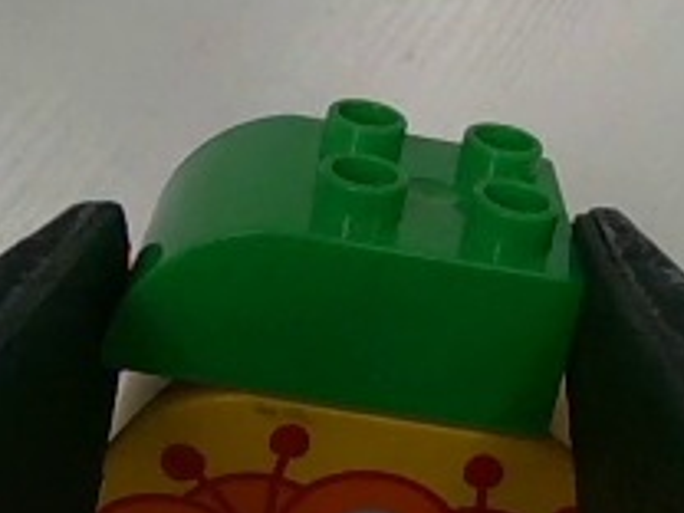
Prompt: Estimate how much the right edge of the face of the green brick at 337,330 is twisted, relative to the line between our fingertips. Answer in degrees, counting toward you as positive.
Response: 3

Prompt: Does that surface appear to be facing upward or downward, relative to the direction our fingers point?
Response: upward

